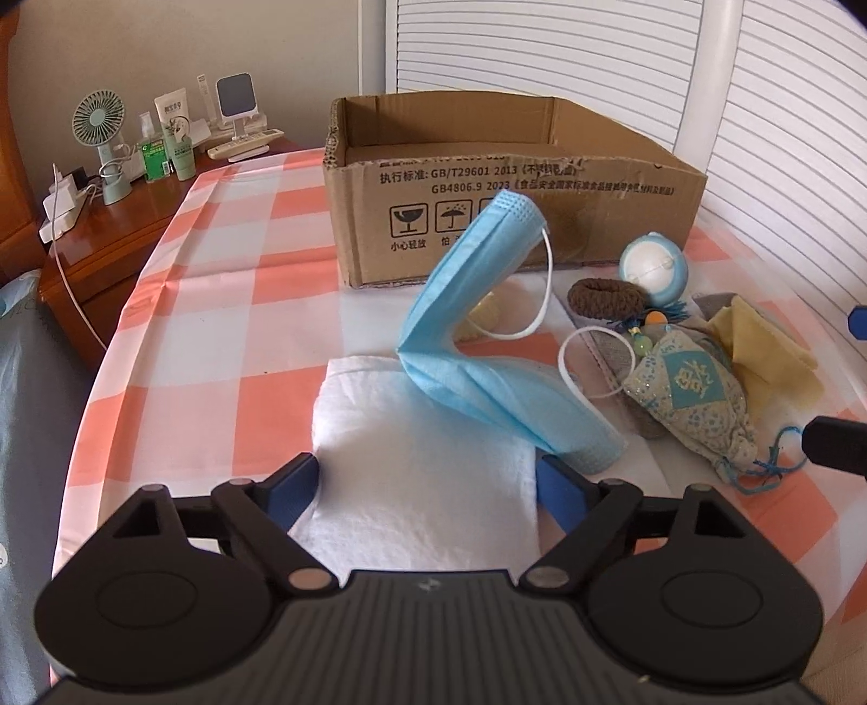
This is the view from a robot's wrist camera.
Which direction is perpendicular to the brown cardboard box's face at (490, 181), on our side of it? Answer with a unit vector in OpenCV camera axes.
x=0.22, y=0.72, z=-0.66
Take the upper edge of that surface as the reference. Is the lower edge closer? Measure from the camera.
No
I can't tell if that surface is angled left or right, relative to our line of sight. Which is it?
Right
